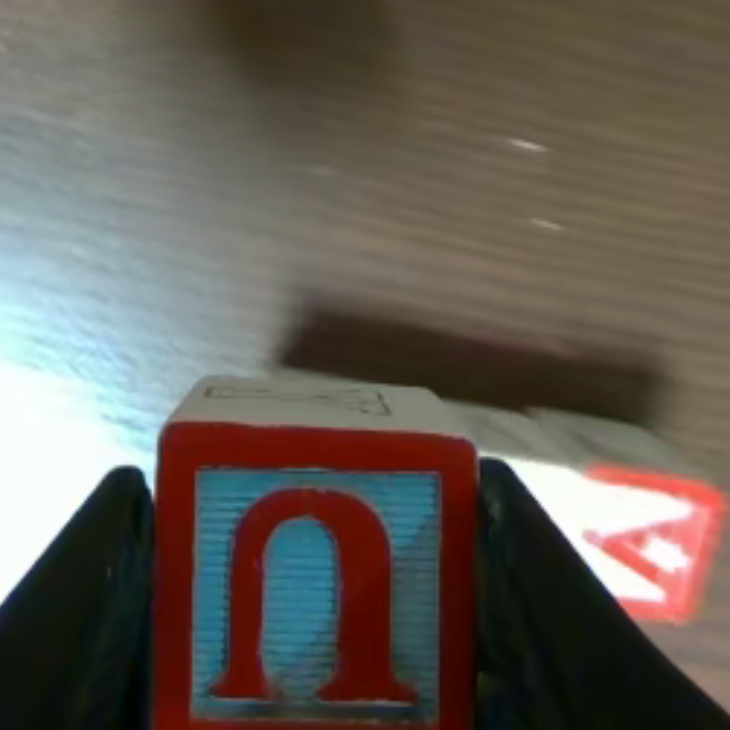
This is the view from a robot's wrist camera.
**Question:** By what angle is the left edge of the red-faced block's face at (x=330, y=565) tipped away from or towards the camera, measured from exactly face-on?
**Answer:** 7 deg towards the camera.

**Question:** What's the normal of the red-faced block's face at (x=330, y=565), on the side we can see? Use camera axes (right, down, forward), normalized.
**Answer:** (0.15, -0.01, -0.99)

